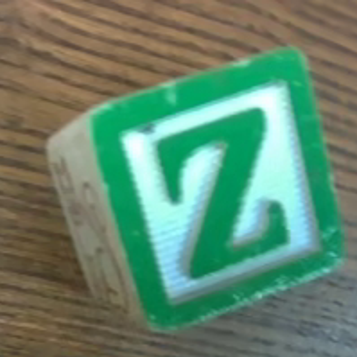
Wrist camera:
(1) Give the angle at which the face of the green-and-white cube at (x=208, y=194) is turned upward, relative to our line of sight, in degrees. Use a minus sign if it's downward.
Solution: 1
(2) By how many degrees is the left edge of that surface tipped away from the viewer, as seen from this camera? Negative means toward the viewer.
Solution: -24
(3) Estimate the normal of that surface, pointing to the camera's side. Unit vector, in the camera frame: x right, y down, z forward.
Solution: x=0.36, y=-0.05, z=-0.93
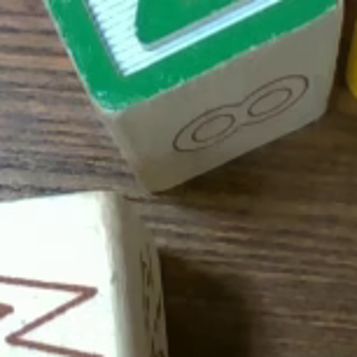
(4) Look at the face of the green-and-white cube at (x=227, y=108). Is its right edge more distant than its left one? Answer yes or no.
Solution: Yes
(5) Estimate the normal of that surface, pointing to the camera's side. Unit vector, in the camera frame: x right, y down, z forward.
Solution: x=0.40, y=0.86, z=-0.33
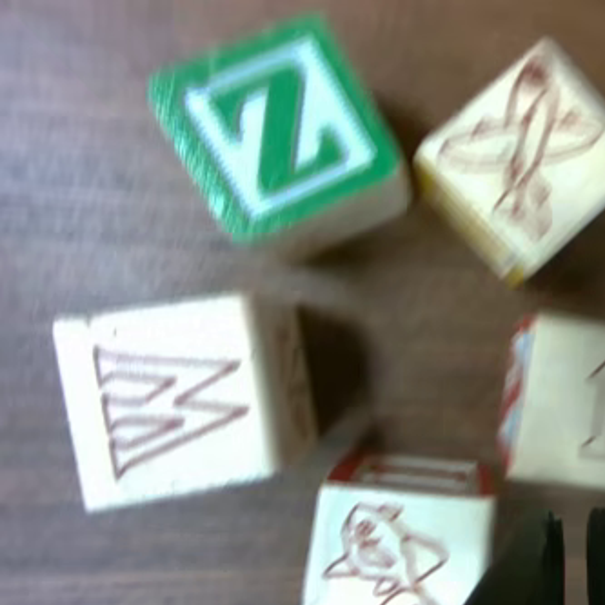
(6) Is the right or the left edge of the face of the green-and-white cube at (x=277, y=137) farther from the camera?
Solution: Left
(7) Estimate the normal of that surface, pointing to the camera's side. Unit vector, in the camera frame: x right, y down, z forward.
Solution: x=-0.23, y=-0.04, z=-0.97
